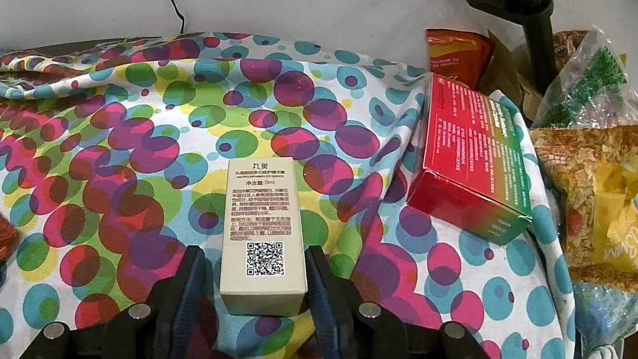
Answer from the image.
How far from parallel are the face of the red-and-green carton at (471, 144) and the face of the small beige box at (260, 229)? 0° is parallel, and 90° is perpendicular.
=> 2 deg.
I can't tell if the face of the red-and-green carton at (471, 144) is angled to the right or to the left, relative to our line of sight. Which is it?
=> Right.
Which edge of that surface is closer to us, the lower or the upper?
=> Lower.
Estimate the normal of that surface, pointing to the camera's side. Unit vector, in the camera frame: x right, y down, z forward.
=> [0.10, -0.62, -0.78]
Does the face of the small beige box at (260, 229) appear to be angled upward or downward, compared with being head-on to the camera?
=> Up.
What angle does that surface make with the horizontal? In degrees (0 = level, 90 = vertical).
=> 3 deg.
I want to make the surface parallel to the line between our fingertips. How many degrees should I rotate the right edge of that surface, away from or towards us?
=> Turn it 3 deg away from us.
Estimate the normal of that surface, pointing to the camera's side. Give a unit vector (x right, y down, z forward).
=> [0.13, -0.60, -0.79]
